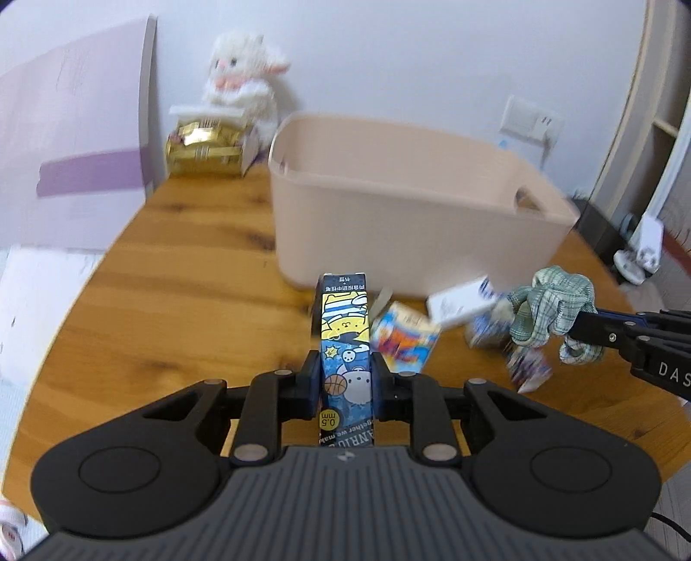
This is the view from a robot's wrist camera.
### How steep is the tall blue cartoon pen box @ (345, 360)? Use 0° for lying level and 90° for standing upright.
9°

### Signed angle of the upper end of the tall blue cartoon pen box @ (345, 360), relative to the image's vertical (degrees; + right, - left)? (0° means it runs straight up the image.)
-2

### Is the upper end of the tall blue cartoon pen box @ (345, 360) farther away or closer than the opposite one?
Farther away

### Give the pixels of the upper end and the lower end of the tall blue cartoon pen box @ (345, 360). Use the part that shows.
(343, 273) and (348, 447)

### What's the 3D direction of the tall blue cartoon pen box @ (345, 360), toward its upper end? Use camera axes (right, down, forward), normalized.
[-0.03, -0.79, 0.61]

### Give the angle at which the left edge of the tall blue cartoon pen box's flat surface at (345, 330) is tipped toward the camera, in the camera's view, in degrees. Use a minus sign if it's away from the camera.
-4

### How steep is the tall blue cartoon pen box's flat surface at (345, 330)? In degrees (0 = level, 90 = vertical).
12°

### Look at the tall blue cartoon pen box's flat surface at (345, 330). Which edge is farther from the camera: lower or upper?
The upper edge

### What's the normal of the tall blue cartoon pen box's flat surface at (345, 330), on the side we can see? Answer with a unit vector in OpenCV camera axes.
[-0.05, -0.64, -0.77]

